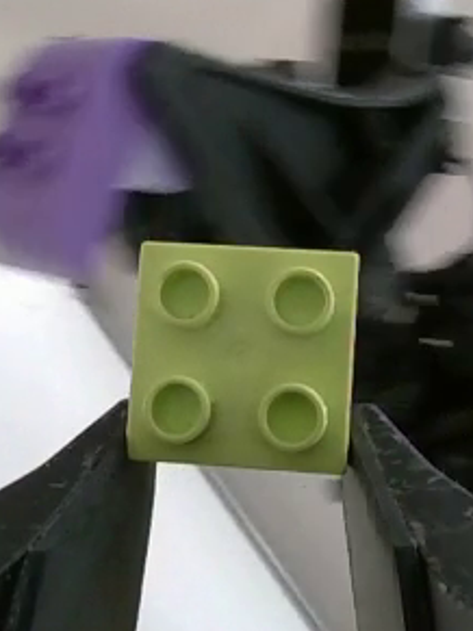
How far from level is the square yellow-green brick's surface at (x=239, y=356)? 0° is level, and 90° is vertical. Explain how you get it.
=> Normal (right, down, forward): (-0.15, -0.03, -0.99)
Up: (0.67, -0.68, -0.30)
Result: 78°
